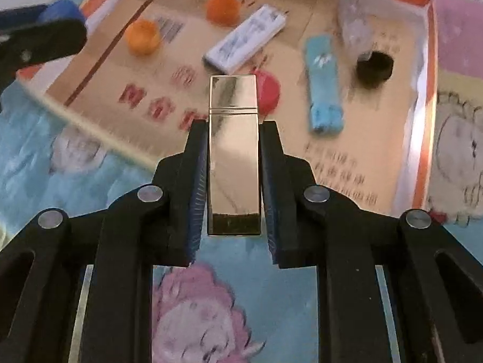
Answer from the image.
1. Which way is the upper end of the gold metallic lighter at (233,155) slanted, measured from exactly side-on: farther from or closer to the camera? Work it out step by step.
Ends: upper (231,75); lower (235,235)
Axis, lower to upper (right, down, forward): x=-0.03, y=-0.99, z=0.16
Result: farther from the camera
